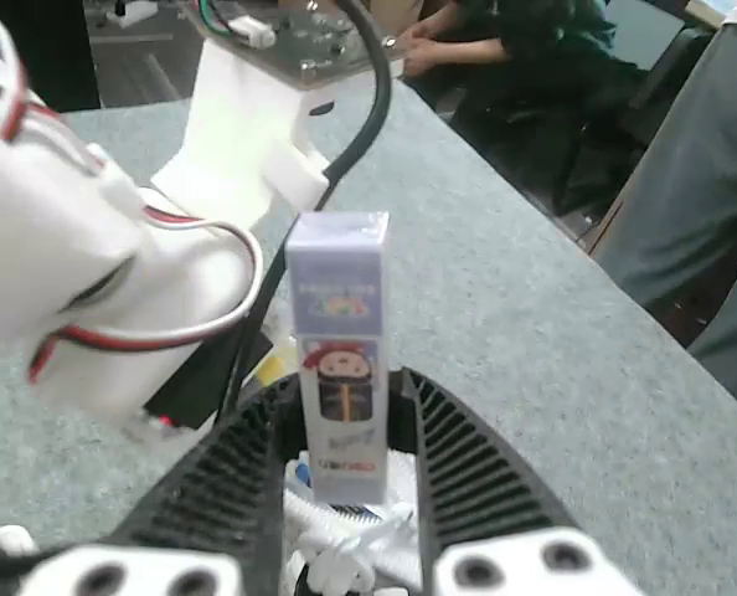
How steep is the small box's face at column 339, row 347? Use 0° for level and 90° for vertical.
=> 68 deg
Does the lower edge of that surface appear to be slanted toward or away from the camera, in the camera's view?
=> away from the camera
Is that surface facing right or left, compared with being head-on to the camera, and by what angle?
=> 5 deg left
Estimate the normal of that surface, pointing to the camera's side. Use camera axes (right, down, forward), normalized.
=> (-0.03, 0.47, -0.88)
